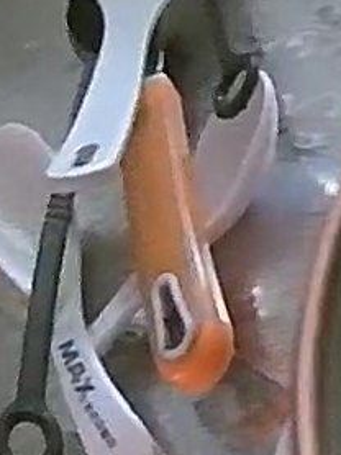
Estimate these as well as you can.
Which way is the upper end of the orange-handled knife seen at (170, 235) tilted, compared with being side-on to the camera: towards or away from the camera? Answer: away
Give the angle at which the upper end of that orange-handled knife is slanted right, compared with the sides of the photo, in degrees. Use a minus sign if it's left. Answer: -9
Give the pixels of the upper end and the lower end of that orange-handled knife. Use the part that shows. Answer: (152, 74) and (201, 394)
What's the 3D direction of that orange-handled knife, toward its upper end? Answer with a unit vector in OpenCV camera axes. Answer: x=-0.09, y=-0.66, z=0.74
